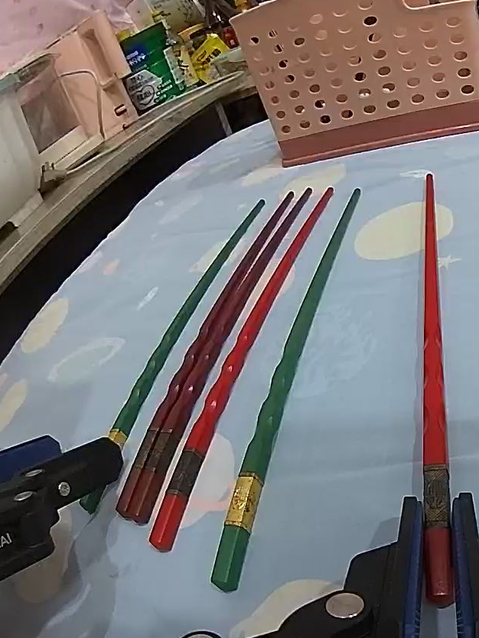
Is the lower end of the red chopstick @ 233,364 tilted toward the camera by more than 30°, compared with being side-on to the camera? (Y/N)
Y
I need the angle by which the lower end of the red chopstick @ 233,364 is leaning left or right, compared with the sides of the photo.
left by 26°
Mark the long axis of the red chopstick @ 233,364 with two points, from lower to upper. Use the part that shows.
158,549 and 331,188
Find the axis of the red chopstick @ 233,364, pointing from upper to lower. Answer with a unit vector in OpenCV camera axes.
[-0.37, 0.67, -0.64]
